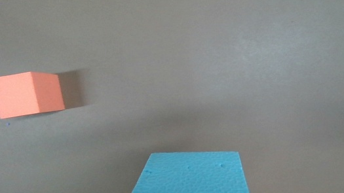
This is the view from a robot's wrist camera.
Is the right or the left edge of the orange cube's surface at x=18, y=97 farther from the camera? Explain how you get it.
Normal (right, down, forward): (-0.16, 0.05, -0.99)
Result: The left edge.
